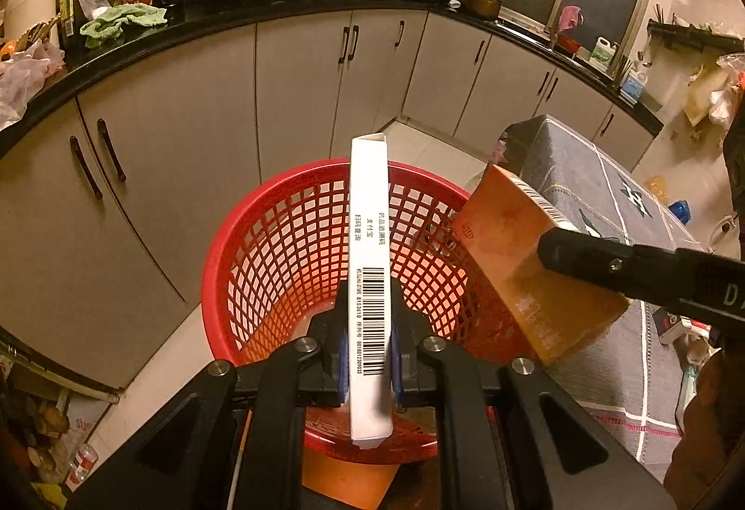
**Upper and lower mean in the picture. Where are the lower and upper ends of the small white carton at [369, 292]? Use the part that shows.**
[370, 448] and [368, 133]

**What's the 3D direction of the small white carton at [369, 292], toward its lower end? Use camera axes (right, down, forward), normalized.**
x=0.01, y=0.98, z=-0.17

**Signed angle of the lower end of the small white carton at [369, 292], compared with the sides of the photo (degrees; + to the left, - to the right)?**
0

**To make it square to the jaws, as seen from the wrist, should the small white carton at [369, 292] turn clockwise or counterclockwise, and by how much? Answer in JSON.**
{"turn": "CW", "degrees": 1}

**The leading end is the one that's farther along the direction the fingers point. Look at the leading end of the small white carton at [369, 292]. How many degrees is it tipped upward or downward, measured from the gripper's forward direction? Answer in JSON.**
{"direction": "up", "degrees": 56}

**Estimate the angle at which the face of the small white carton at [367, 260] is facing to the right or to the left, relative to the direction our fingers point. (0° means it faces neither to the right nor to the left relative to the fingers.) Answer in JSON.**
{"direction": "right", "degrees": 8}

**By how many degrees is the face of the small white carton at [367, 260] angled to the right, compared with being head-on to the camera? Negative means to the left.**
7

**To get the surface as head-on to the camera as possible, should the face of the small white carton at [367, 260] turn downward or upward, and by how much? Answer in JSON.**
{"turn": "down", "degrees": 9}

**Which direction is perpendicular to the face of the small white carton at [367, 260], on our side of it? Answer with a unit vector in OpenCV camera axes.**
x=0.14, y=-0.18, z=-0.97

